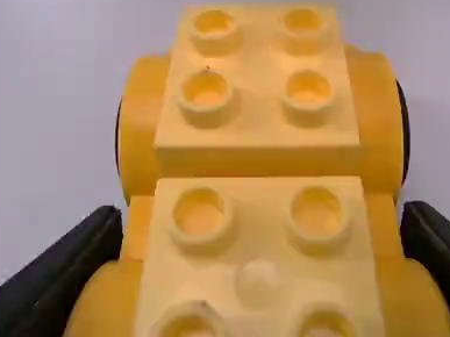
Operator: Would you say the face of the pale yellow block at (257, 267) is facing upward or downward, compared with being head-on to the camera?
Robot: Upward.
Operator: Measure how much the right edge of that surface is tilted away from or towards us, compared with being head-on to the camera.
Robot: 1° towards us.
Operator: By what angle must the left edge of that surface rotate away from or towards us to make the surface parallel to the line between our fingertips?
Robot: 0°.
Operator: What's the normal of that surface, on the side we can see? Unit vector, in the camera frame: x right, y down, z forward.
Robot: x=-0.07, y=-0.47, z=-0.88
